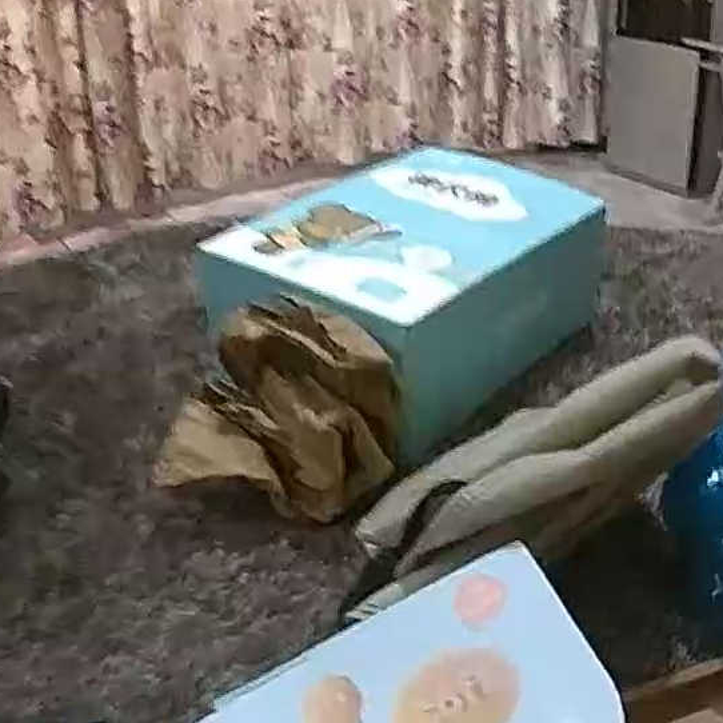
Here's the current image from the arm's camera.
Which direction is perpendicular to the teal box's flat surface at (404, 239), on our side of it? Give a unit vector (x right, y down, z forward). (0.01, -0.82, -0.57)
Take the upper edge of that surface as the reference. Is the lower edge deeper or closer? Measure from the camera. Closer
